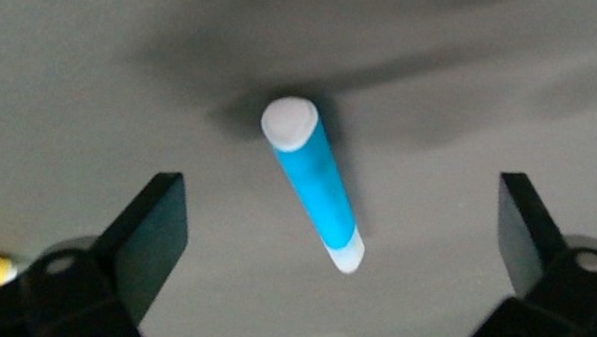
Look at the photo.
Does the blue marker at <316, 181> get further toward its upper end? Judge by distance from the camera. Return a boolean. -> False
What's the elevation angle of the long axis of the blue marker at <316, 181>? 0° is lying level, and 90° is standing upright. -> 2°
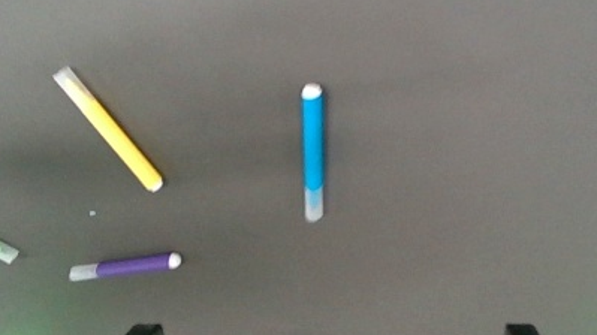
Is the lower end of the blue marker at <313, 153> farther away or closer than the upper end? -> Farther away
